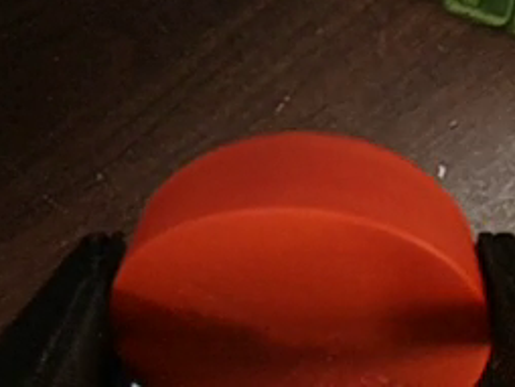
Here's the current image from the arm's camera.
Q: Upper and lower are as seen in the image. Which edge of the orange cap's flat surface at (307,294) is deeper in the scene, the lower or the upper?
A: lower
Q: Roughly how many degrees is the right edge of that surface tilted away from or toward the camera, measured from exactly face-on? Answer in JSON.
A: {"direction": "toward", "degrees": 3}
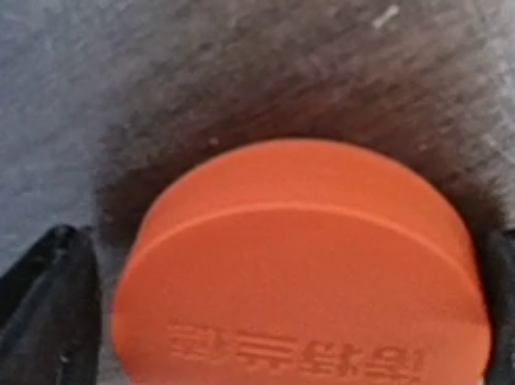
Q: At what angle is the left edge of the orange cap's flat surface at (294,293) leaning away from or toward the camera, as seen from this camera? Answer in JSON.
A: {"direction": "away", "degrees": 2}
